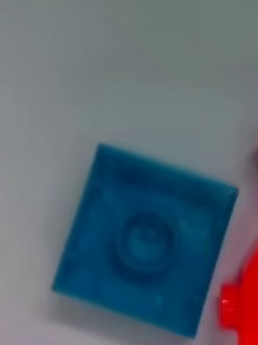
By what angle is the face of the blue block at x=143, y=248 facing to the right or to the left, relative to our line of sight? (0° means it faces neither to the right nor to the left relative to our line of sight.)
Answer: 6° left
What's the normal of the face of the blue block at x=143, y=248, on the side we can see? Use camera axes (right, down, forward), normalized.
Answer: x=-0.12, y=0.02, z=-0.99
